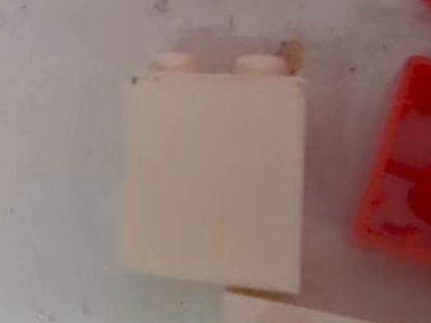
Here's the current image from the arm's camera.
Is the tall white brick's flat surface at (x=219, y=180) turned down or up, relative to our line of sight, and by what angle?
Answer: 7 deg up
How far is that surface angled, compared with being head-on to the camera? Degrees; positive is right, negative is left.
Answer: -1
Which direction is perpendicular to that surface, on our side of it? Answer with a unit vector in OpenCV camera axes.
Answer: [-0.02, -0.13, -0.99]
